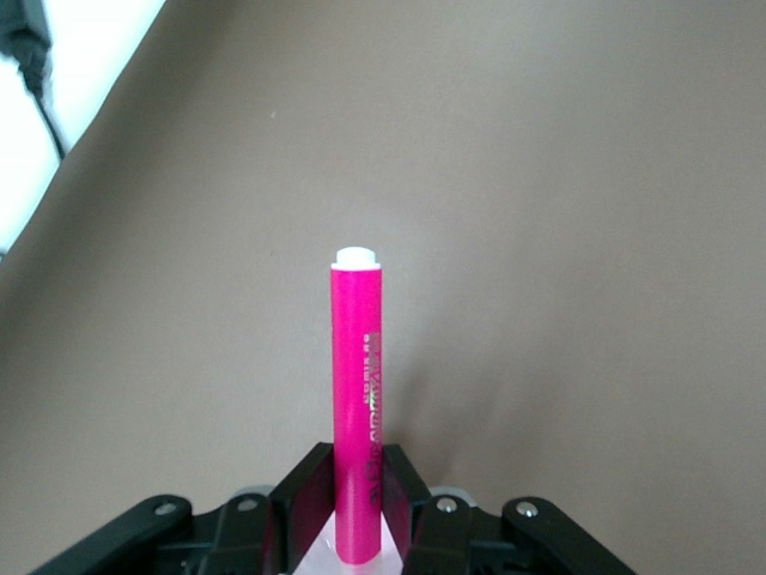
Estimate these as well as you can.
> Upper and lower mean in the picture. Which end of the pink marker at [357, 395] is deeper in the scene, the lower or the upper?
The lower end
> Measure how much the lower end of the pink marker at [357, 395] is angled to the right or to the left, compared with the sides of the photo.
1 deg to the left
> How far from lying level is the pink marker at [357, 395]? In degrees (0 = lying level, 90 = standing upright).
15 deg
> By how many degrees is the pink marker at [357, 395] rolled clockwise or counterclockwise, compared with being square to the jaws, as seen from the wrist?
2 deg clockwise
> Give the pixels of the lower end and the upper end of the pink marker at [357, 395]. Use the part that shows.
[354, 563] and [358, 247]
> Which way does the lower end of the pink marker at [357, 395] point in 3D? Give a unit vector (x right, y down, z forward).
[-0.02, 0.99, 0.11]
